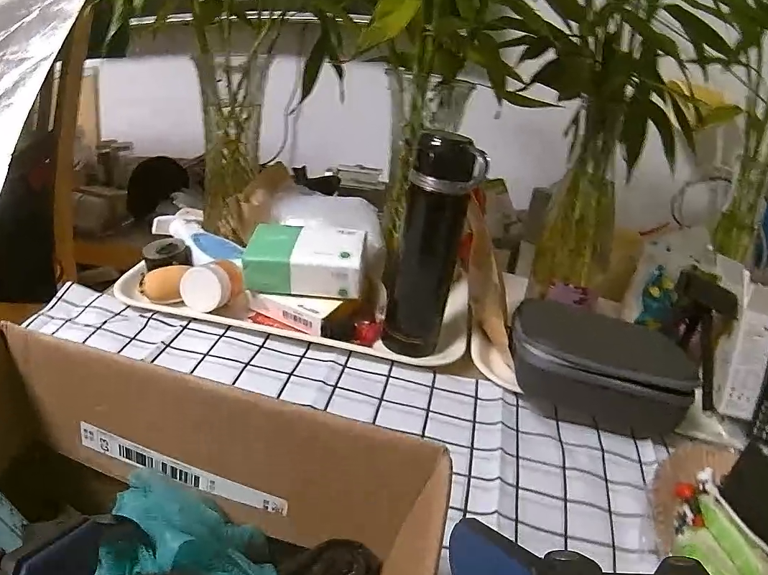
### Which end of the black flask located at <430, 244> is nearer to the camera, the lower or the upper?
Upper

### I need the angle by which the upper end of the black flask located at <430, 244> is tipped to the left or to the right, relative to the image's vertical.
Right by 12 deg

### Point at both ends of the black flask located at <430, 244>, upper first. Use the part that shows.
<452, 133> and <404, 355>

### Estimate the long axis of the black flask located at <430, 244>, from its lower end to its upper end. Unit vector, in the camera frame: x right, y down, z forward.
[0.18, -0.89, -0.43]

